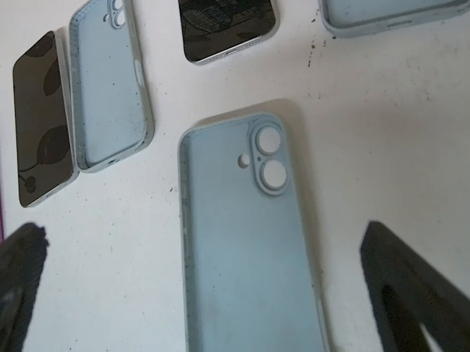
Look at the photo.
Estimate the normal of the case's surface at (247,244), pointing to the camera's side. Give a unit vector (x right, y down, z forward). [-0.42, -0.03, -0.91]
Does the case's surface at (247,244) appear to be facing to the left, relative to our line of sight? yes
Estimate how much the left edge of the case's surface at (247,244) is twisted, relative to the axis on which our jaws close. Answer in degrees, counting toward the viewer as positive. -31
